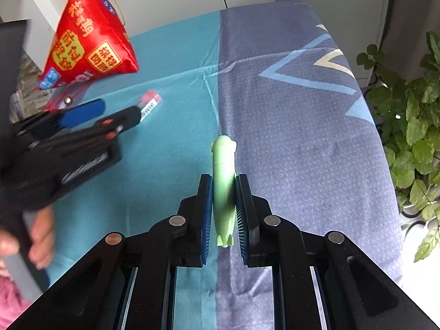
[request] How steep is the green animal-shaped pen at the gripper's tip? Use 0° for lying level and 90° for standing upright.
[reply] 11 degrees.
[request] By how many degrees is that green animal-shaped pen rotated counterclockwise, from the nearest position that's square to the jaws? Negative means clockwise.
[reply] 2
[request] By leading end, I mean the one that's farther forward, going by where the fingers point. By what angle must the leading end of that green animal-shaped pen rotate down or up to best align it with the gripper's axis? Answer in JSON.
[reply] {"turn": "down", "degrees": 53}
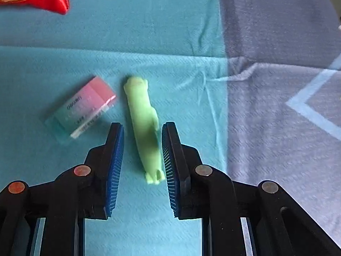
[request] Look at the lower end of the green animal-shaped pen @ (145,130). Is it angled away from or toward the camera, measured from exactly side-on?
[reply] Toward.
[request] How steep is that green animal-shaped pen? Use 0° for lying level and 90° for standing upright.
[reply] 3 degrees.
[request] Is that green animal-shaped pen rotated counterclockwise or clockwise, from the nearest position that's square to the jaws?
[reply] Counterclockwise.
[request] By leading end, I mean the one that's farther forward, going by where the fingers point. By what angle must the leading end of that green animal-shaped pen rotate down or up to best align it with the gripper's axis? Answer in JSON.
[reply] {"turn": "down", "degrees": 51}
